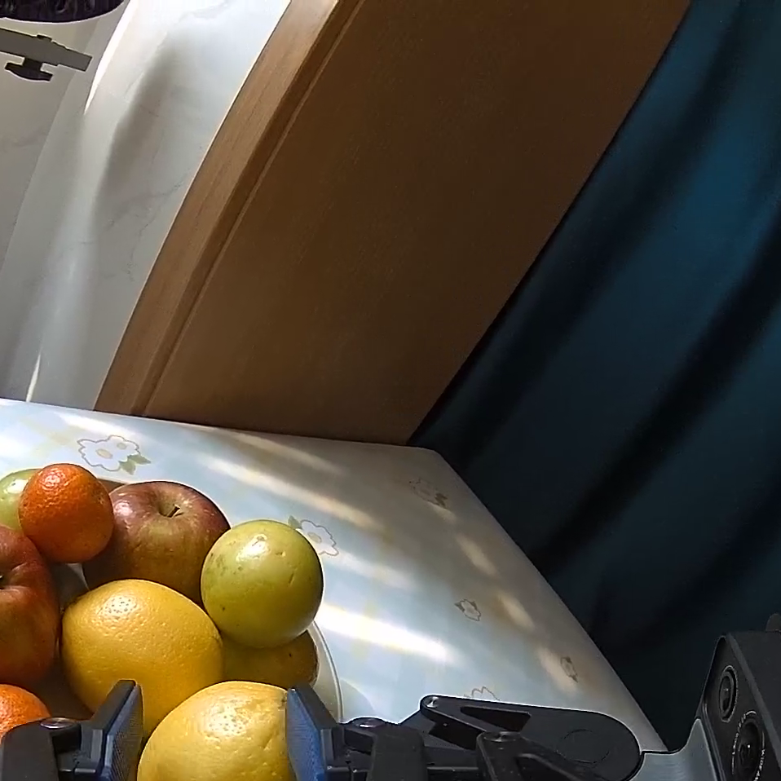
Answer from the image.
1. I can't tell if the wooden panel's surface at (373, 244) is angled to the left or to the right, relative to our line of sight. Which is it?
Right.
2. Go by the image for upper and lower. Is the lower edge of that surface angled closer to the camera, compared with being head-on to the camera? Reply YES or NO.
NO
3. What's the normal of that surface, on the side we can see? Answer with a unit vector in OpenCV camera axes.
(0.55, 0.59, -0.59)
